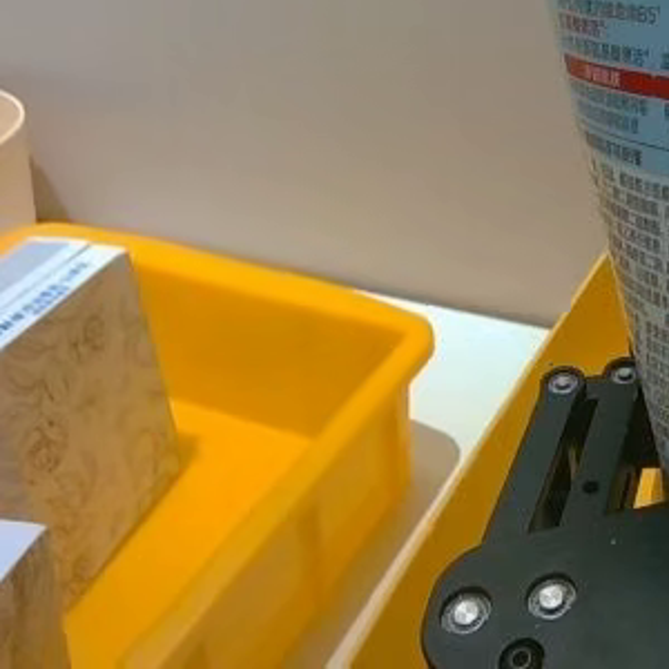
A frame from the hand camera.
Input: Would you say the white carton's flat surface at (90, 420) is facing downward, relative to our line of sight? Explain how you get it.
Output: Normal (right, down, forward): (0.91, 0.15, -0.40)
Result: yep
